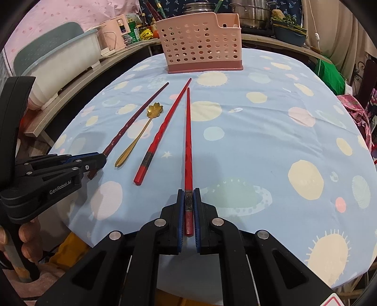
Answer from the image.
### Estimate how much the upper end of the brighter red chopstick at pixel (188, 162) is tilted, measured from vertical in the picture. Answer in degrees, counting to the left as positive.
0

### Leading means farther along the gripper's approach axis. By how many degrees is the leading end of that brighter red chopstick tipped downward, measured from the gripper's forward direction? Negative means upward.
-36

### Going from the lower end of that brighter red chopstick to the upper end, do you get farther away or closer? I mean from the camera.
farther away

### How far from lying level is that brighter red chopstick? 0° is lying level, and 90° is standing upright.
3°

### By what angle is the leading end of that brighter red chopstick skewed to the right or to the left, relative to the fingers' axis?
to the left by 1°

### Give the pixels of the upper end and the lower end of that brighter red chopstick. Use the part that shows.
(188, 87) and (189, 236)

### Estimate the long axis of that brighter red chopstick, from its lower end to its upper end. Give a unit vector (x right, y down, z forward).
x=0.00, y=-0.75, z=0.66

